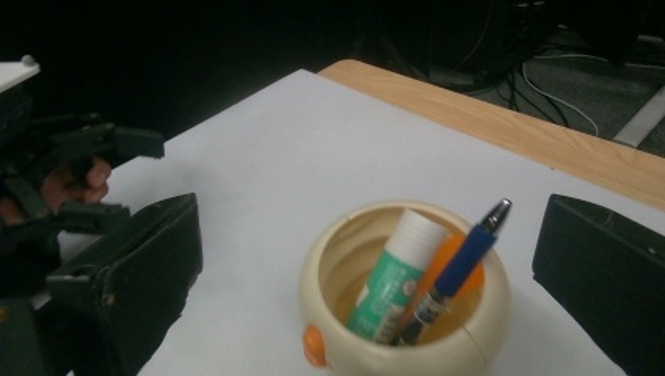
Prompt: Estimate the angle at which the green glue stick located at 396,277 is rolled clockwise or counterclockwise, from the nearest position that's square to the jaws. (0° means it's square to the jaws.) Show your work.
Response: Ends: upper 427,218; lower 363,338
Axis, lower to upper (right, down, forward): [0.45, -0.89, -0.06]
Fingers: [-0.01, -0.31, 0.95]
Result: clockwise by 27 degrees

